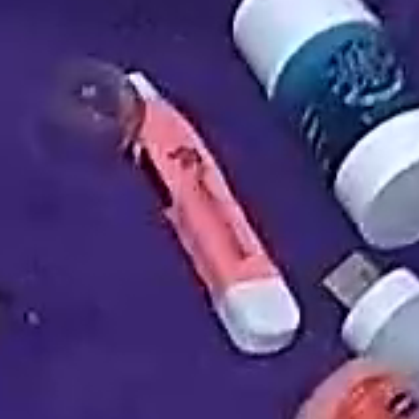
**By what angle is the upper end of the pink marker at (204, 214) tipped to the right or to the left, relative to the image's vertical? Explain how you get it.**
Ends: upper (124, 76); lower (281, 354)
Result: To the left by 29°.

